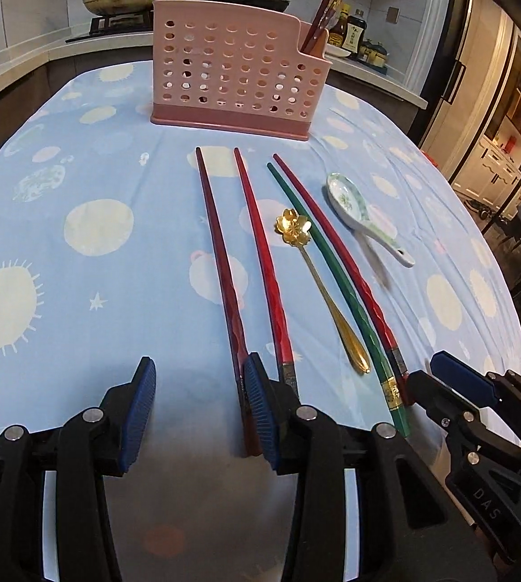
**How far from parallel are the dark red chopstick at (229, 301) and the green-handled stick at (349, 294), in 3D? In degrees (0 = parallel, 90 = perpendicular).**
8 degrees

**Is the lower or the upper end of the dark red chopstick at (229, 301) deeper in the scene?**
the upper end

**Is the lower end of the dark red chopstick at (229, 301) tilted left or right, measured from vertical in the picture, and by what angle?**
10 degrees right

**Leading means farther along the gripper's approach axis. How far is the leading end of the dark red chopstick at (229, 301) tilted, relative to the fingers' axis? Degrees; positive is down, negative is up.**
-44

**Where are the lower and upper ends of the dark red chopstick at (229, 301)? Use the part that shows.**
(252, 456) and (198, 147)

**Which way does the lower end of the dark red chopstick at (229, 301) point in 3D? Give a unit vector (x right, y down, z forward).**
(0.21, 0.86, -0.46)

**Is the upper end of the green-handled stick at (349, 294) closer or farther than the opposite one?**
farther

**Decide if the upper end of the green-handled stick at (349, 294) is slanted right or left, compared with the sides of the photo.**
left

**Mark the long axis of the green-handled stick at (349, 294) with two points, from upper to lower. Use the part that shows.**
(268, 163) and (404, 437)

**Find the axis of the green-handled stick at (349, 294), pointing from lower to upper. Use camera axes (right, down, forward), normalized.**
(-0.34, -0.84, 0.42)

